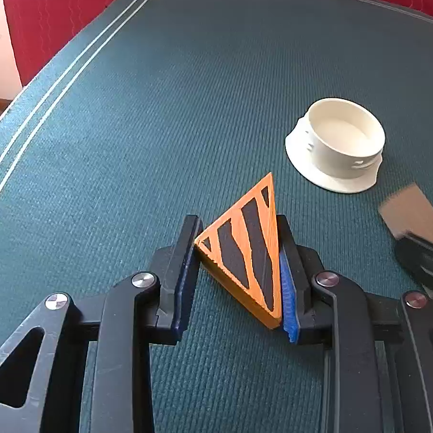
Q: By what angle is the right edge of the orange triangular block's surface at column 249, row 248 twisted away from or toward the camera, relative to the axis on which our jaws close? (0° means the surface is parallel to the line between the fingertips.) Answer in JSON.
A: {"direction": "none", "degrees": 0}
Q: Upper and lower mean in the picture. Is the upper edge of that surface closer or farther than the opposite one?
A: farther
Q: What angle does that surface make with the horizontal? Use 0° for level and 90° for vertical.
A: 5 degrees
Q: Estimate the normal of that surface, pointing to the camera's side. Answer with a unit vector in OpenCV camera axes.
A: x=-0.05, y=-0.44, z=-0.90
